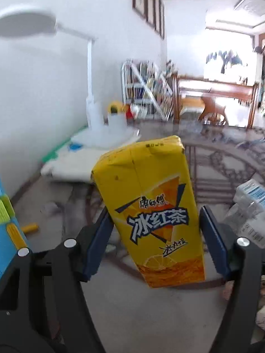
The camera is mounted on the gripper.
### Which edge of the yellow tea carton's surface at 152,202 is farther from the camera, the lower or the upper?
lower

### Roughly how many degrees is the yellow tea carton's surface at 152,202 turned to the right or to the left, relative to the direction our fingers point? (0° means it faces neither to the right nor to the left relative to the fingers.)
3° right

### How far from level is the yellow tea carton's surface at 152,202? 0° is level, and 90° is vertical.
72°

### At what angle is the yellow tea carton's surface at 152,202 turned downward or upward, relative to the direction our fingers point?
0°

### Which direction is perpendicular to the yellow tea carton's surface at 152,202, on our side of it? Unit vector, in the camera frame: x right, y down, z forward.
[-0.08, 0.33, -0.94]

